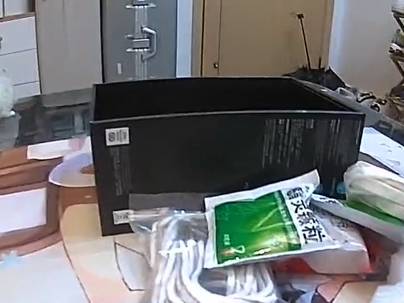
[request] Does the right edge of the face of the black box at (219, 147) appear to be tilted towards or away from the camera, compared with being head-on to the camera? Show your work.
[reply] Normal (right, down, forward): [0.23, 0.33, -0.91]
Result: away
